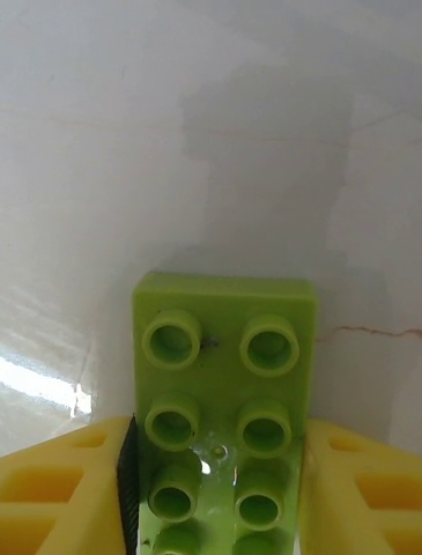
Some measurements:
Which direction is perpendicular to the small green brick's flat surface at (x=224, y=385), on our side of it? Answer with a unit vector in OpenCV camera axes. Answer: x=-0.06, y=0.29, z=-0.96
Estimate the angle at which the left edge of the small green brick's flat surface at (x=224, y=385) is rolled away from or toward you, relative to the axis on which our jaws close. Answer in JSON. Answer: {"direction": "away", "degrees": 3}
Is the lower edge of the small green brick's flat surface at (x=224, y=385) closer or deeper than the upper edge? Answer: deeper
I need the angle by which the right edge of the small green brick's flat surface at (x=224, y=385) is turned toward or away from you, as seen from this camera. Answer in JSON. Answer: {"direction": "toward", "degrees": 2}
